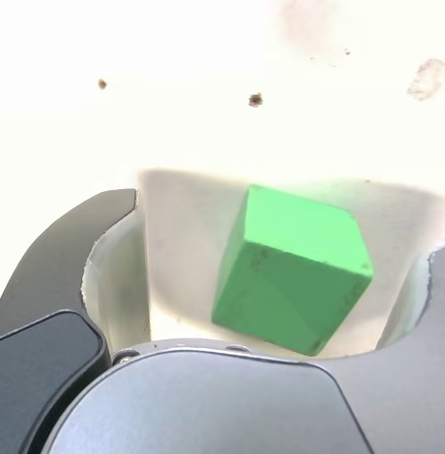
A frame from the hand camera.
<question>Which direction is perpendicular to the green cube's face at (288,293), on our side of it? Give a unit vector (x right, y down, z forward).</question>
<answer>(-0.11, 0.48, -0.87)</answer>
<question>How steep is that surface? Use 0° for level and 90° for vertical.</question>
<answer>1 deg</answer>
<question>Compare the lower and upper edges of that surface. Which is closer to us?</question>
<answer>the upper edge</answer>
